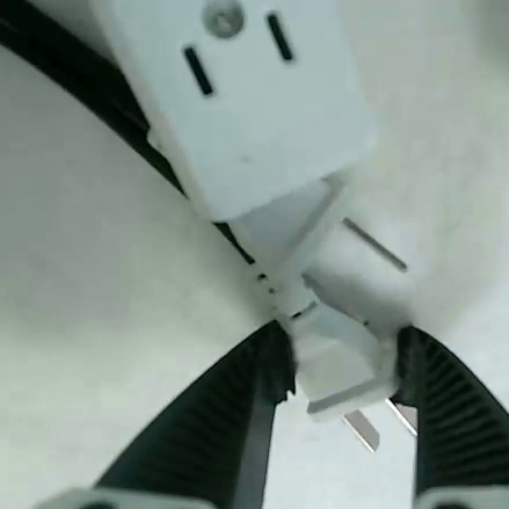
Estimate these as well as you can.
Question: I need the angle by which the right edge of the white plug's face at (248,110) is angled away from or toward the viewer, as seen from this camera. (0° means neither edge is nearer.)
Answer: 9° away from the viewer

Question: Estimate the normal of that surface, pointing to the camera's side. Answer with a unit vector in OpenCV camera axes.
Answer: [0.16, 0.25, -0.95]

